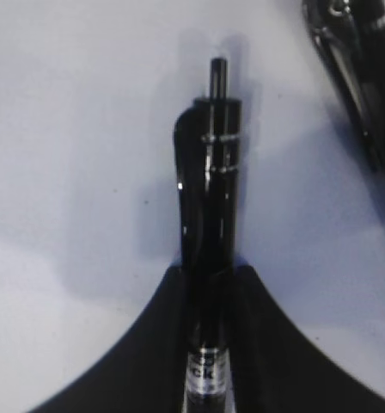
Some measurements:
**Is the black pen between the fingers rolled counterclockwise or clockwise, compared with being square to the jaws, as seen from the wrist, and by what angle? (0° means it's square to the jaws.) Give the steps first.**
Ends: upper (210, 58); lower (206, 412)
Axis, lower to upper (right, down, forward): [0.00, -0.94, -0.33]
Fingers: [0.01, -0.45, 0.89]
Result: clockwise by 1°

